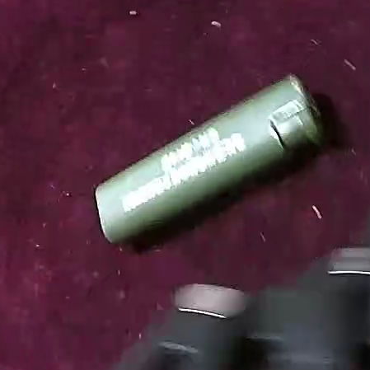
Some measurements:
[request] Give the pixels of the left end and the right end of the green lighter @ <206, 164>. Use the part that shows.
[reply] <99, 225> and <317, 103>
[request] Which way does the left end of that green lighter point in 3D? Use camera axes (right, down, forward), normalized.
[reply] (-0.78, 0.43, 0.45)
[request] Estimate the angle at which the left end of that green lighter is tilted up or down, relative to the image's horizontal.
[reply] 29 degrees down
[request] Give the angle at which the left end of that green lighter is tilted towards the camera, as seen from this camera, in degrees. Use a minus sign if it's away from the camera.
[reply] -25
